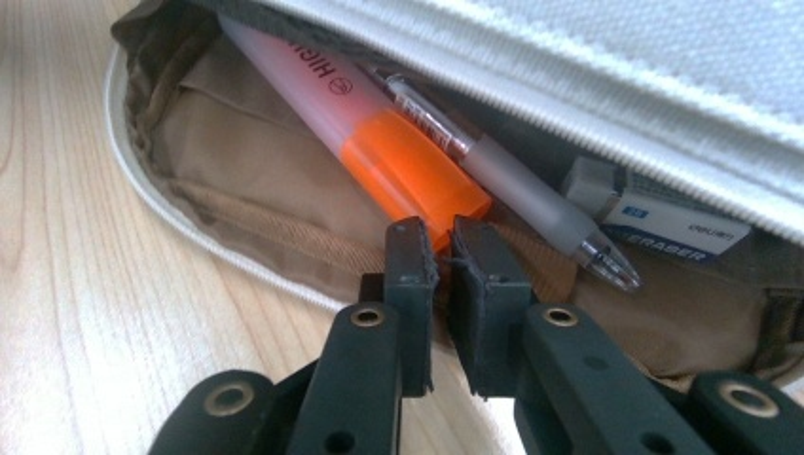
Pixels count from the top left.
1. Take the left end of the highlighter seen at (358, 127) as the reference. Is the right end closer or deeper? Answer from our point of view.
Closer
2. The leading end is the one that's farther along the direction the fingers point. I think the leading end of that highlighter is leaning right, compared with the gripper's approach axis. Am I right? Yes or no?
No
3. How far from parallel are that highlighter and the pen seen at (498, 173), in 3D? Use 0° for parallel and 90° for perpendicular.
3°
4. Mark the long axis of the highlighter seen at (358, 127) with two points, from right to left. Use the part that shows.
(470, 228) and (225, 9)
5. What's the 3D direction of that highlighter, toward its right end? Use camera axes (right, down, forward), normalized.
(0.70, 0.67, -0.26)
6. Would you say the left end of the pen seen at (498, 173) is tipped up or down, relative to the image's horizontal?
Up
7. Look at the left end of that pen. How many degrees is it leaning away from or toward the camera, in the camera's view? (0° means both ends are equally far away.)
15° away from the camera
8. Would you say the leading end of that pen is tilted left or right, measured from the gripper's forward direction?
Left
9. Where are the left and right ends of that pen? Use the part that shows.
(368, 69) and (638, 286)
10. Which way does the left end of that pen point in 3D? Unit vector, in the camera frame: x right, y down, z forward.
(-0.69, -0.65, 0.31)
